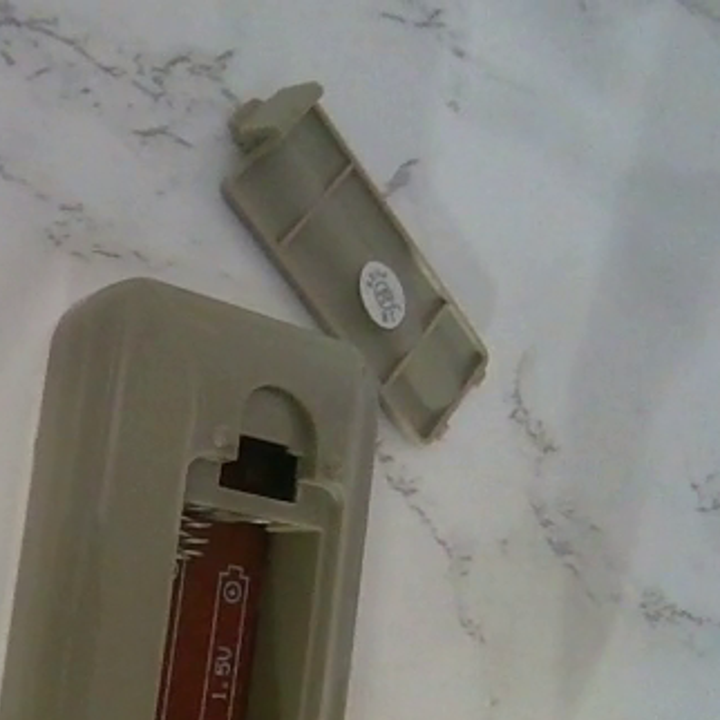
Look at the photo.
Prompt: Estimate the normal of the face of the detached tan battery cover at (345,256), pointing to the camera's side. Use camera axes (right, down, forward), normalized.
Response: x=0.71, y=-0.17, z=-0.69

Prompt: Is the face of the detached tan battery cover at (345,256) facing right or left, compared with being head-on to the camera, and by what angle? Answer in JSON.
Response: {"direction": "right", "degrees": 45}

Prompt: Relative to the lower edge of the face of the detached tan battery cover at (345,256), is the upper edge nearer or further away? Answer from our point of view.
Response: Further away.

